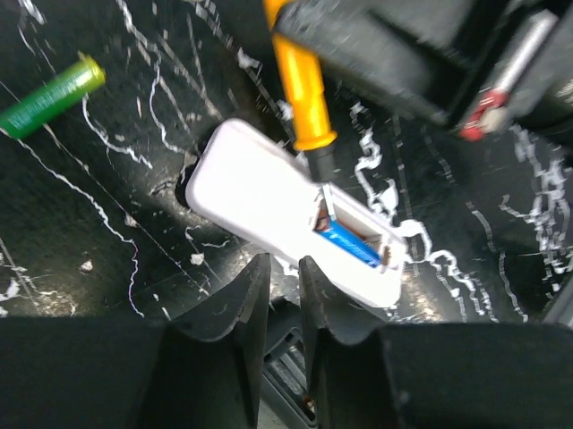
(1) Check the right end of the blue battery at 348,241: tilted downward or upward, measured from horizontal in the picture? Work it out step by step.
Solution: Ends: right 380,263; left 317,220
Result: down
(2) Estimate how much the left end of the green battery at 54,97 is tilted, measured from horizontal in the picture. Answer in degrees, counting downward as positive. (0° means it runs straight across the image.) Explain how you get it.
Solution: Ends: left 5,132; right 99,65
Result: 35
